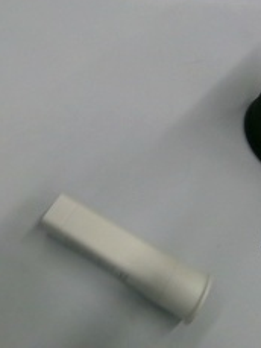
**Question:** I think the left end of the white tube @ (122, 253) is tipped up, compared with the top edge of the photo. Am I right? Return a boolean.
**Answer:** True

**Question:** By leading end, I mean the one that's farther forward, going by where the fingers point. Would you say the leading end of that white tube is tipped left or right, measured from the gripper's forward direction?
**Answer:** Left

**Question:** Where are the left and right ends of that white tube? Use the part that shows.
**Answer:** (49, 205) and (202, 306)

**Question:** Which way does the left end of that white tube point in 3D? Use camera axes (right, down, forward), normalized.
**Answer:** x=-0.85, y=-0.51, z=0.13

